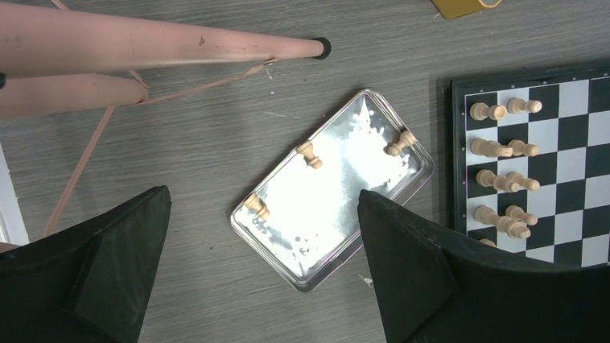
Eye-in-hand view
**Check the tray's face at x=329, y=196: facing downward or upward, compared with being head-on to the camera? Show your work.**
Normal (right, down, forward): x=0.24, y=0.21, z=-0.95
Result: down

